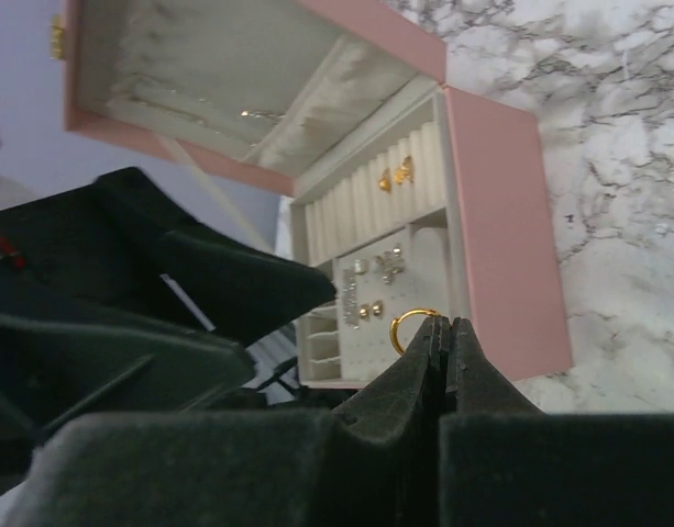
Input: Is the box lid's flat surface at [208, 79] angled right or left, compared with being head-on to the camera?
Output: left
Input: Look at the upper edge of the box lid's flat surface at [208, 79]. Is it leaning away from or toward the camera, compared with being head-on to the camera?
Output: toward the camera
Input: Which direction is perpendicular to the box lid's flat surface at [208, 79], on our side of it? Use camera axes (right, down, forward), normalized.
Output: x=-0.11, y=0.96, z=-0.26
